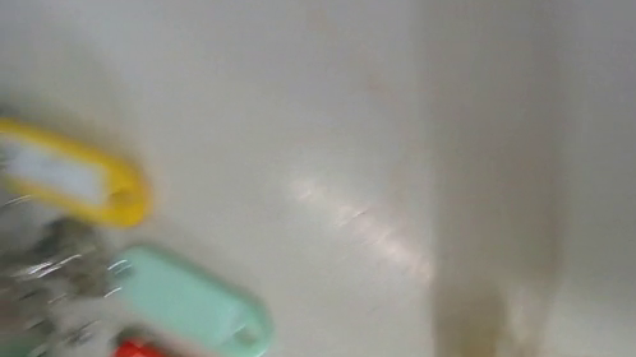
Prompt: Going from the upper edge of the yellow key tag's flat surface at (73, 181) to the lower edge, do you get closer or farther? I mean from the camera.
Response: Farther.

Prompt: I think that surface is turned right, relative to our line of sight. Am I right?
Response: No.

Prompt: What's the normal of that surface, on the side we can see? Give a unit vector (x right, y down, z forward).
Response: (-0.36, 0.31, -0.88)

